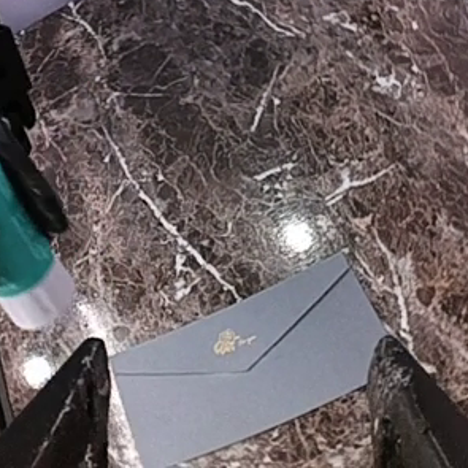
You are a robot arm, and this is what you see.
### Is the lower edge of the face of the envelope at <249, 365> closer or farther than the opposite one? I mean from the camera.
Closer.

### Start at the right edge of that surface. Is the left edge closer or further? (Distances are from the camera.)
Further.

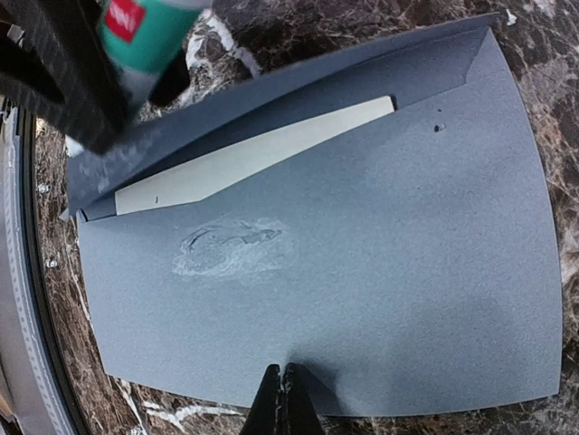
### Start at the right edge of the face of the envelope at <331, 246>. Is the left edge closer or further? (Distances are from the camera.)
Further.

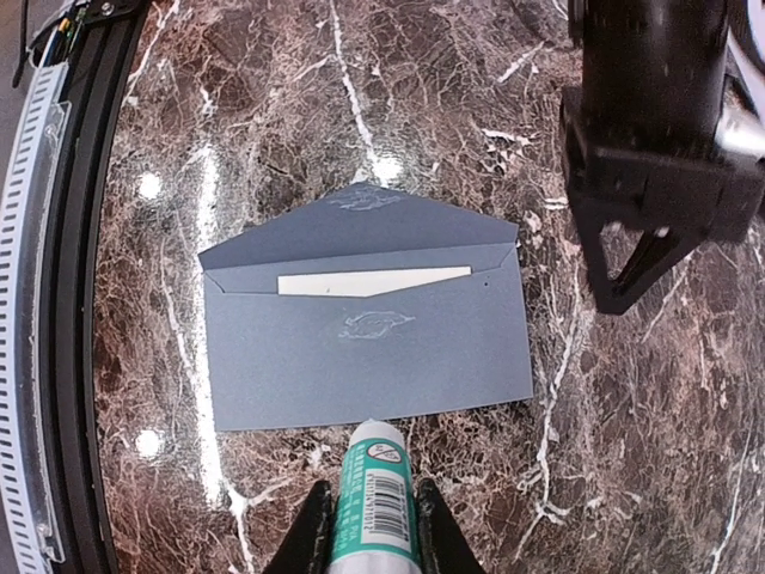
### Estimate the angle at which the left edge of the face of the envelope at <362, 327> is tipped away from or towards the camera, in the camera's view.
Towards the camera by 1 degree.

